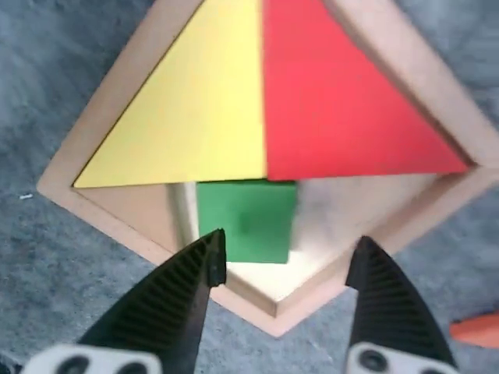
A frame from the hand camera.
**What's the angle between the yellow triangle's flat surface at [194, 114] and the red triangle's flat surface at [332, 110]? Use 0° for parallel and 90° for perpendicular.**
1 deg.

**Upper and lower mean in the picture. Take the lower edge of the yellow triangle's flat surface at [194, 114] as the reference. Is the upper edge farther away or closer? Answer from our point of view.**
Closer.

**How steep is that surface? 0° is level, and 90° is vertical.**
2 deg.

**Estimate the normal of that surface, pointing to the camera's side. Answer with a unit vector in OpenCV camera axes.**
(-0.03, 0.45, -0.89)

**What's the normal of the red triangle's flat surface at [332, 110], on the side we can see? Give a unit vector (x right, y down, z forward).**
(-0.03, 0.46, -0.89)

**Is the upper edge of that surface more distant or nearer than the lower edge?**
Nearer.

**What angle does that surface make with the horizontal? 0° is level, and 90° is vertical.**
1 deg.

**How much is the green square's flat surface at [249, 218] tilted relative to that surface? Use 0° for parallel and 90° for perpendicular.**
1 deg.

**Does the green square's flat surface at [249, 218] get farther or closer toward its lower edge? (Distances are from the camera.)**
Farther.

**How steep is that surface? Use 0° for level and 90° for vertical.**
0 deg.

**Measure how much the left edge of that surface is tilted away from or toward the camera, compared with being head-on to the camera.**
2 deg away.

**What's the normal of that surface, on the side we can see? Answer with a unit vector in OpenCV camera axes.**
(-0.03, 0.48, -0.88)

